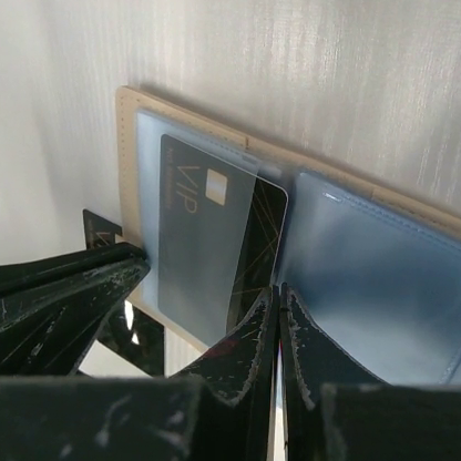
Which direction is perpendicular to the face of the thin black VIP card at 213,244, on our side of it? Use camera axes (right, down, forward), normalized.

(-0.64, 0.33, -0.69)

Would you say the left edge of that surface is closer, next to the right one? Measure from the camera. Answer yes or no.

No

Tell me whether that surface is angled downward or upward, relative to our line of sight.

Down

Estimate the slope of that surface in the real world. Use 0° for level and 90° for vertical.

2°

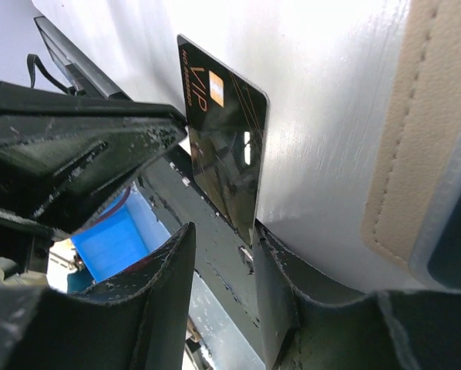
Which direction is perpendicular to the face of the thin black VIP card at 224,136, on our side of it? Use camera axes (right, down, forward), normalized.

(-0.81, 0.43, -0.39)

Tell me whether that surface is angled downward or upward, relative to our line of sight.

Down

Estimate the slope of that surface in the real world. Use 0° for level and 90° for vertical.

1°

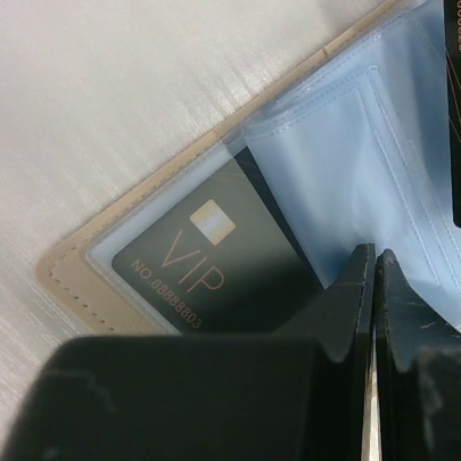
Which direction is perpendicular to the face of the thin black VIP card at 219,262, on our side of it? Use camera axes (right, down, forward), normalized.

(0.17, 0.04, -0.98)

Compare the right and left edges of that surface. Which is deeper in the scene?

Right

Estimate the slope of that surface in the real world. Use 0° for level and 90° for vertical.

2°

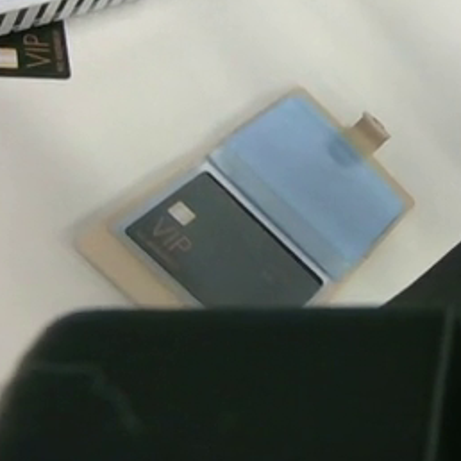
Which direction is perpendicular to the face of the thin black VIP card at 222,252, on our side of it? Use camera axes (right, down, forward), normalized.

(0.32, -0.41, -0.85)

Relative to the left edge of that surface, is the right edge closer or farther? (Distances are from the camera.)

Farther

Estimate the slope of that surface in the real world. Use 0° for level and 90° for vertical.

0°

